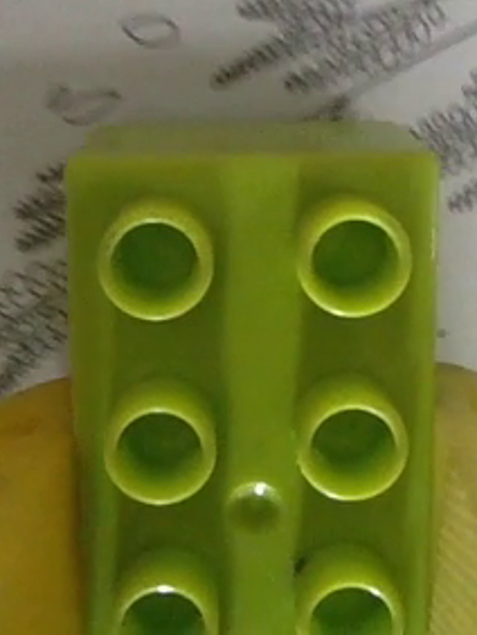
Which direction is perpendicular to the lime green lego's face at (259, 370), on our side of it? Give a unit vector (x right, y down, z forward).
(0.03, 0.33, -0.94)
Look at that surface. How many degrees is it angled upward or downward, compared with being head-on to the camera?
23° down
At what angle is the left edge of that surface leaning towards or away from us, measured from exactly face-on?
3° towards
